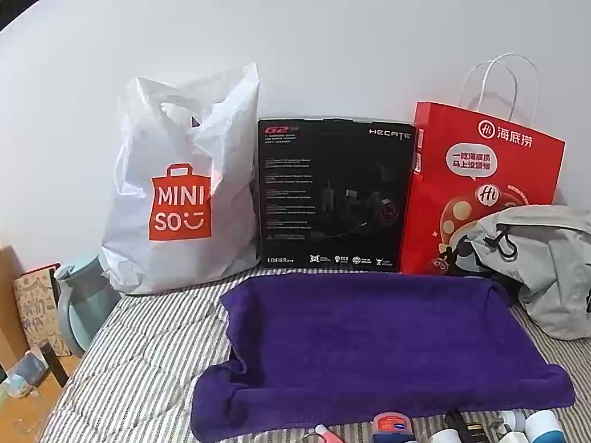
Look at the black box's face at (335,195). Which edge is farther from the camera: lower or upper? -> The lower edge
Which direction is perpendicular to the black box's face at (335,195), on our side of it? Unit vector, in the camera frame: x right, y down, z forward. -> x=-0.08, y=0.31, z=-0.95
